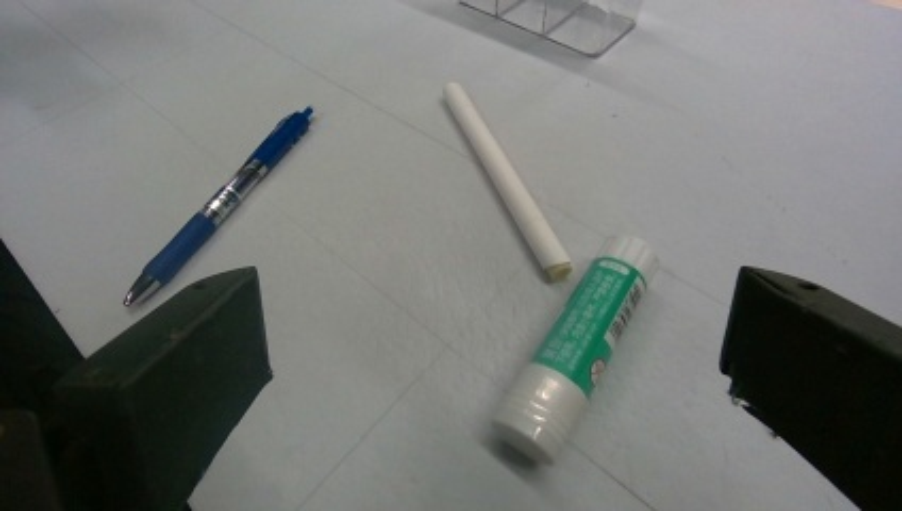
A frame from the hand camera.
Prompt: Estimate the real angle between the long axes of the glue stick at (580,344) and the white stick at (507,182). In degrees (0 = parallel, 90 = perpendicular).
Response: 55°

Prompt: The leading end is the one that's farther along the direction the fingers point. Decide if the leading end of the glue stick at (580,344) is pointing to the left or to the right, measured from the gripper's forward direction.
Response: right

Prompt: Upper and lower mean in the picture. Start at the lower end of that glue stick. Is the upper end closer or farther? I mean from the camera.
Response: farther

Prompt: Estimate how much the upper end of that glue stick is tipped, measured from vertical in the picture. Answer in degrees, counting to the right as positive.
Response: 31

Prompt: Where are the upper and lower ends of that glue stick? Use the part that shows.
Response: (641,240) and (517,449)

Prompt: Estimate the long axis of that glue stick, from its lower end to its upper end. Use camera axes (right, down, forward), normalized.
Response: [0.58, -0.69, 0.43]

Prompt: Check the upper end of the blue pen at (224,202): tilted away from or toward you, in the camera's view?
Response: away

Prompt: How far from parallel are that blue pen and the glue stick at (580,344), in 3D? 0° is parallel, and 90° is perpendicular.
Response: 12°

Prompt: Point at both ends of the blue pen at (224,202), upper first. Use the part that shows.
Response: (310,108) and (128,306)

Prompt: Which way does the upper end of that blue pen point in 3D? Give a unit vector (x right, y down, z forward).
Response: [0.40, -0.76, 0.51]

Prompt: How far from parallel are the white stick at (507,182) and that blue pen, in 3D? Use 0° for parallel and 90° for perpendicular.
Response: 43°

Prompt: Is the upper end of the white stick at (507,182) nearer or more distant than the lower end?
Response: more distant

